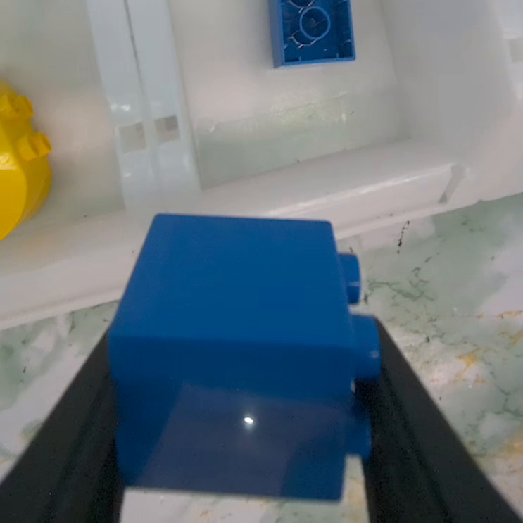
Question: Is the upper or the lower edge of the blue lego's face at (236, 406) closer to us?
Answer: The upper edge.

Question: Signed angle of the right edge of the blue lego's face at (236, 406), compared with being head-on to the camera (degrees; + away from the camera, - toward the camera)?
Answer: -3

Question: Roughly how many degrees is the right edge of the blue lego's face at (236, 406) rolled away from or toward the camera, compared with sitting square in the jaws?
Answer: Toward the camera by 2 degrees.

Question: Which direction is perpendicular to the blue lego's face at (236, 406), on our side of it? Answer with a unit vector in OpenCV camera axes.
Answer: x=0.01, y=0.51, z=-0.86

